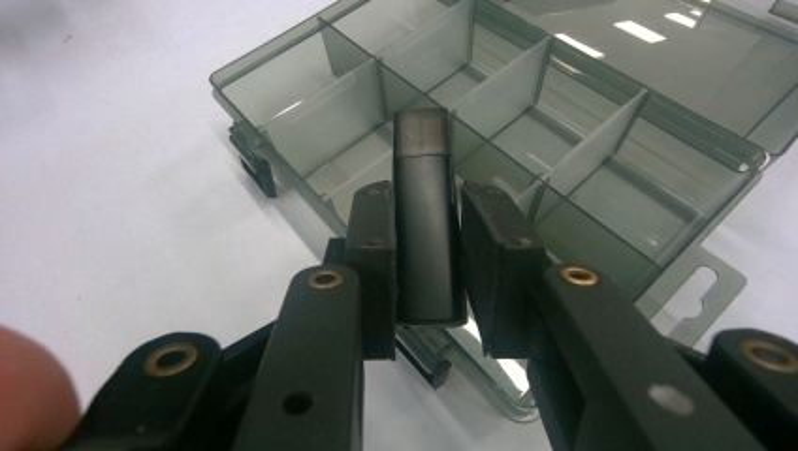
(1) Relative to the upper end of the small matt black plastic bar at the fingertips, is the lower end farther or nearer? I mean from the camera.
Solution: Nearer
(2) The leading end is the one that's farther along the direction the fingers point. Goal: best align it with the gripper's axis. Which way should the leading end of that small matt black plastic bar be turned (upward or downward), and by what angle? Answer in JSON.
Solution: {"turn": "down", "degrees": 49}
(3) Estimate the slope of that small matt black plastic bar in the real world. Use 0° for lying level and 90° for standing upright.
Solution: 6°
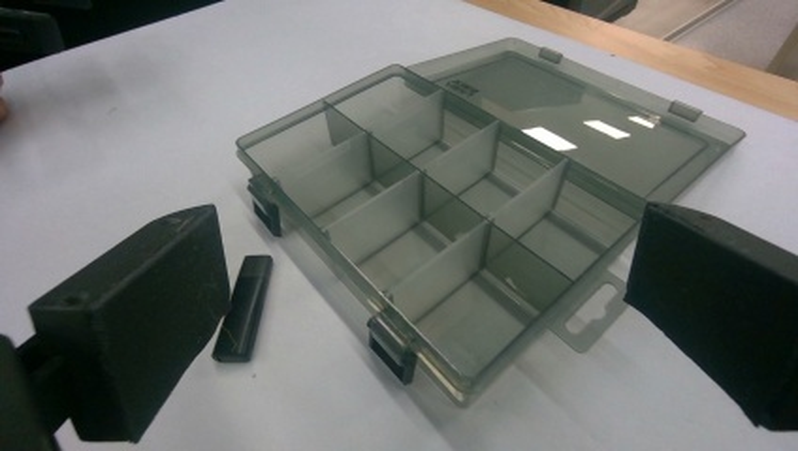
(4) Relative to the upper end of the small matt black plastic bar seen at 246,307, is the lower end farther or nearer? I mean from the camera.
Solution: Nearer
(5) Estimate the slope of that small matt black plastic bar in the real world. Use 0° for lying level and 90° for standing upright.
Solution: 1°
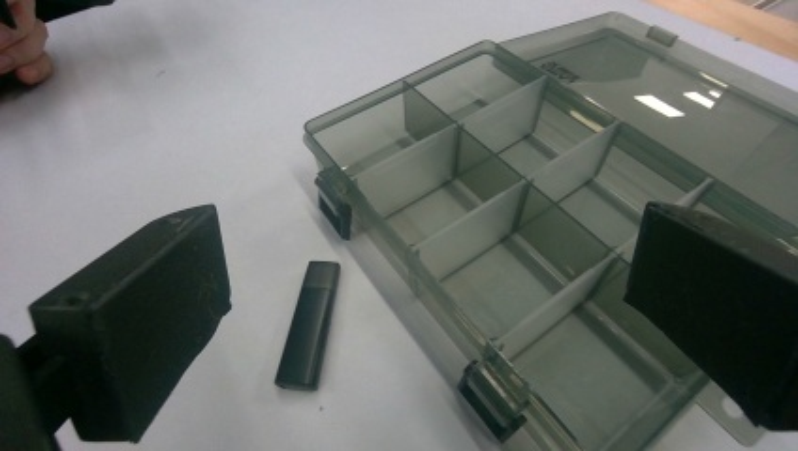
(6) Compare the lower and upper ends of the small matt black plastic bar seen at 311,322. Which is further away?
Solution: Upper
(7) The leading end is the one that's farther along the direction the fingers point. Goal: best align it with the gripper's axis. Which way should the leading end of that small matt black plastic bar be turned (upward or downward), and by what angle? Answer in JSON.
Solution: {"turn": "down", "degrees": 36}
